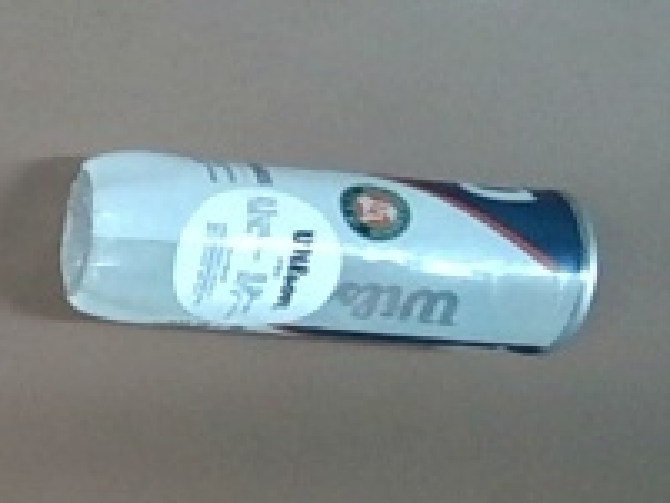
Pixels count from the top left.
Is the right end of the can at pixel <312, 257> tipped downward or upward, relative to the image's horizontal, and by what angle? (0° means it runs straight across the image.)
6° down
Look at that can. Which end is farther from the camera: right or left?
right
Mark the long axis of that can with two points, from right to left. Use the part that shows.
<595, 285> and <63, 232>
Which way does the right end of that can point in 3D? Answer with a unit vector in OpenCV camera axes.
x=0.92, y=0.11, z=0.37
